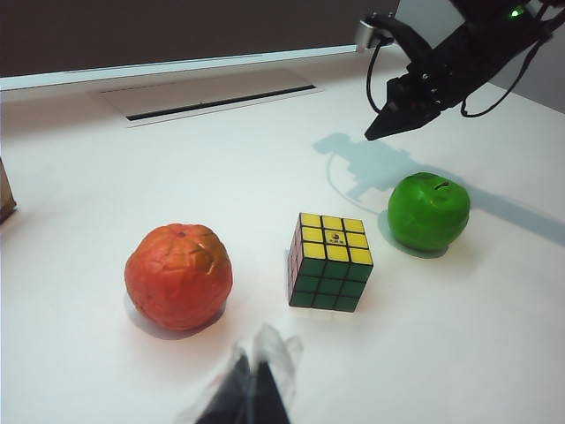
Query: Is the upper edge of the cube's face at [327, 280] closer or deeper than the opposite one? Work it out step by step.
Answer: Normal (right, down, forward): x=0.03, y=0.60, z=-0.80
Result: closer
